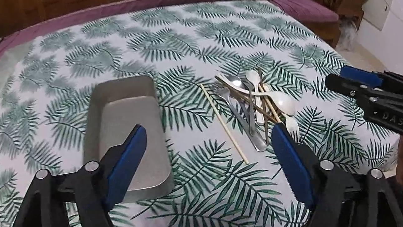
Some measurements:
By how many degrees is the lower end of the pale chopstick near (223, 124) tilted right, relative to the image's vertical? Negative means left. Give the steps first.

Ends: lower (247, 164); upper (200, 83)
Result: 30

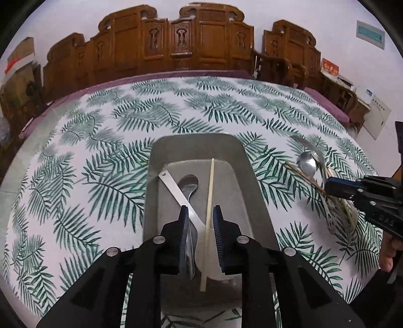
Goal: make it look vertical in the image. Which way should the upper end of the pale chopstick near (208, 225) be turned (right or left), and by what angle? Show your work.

Ends: upper (212, 158); lower (202, 291)
Result: turn it left by 5°

